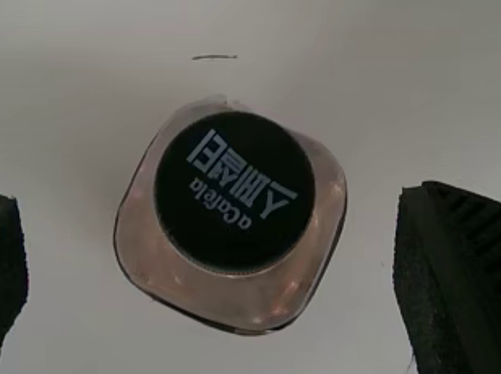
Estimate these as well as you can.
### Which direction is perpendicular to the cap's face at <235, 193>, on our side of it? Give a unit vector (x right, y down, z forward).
[0.07, -0.16, -0.98]

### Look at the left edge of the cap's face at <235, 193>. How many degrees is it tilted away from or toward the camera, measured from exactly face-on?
3° toward.

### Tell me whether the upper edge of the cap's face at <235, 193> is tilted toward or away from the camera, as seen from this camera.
Away.

